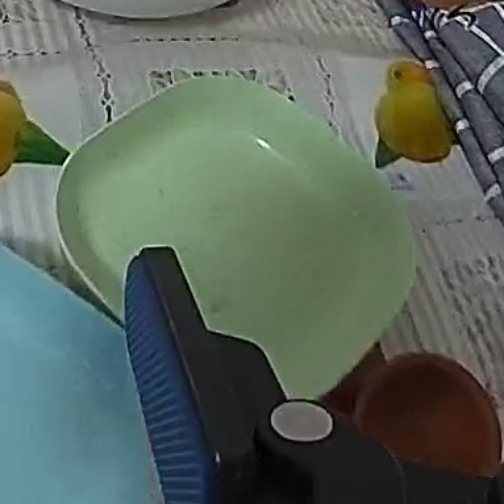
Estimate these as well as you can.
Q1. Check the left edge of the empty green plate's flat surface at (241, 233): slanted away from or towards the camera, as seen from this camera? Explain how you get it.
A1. Normal (right, down, forward): x=0.35, y=-0.49, z=-0.80
Result: towards the camera

